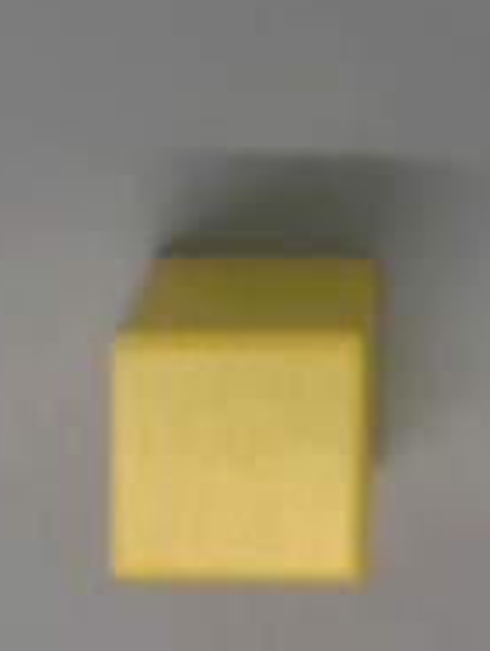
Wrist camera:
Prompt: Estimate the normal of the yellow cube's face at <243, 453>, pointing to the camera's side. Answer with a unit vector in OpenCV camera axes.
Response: [-0.09, 0.30, -0.95]

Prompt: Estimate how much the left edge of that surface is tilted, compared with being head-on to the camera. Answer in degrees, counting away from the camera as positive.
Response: 5

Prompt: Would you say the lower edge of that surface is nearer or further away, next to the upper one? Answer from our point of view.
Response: further away

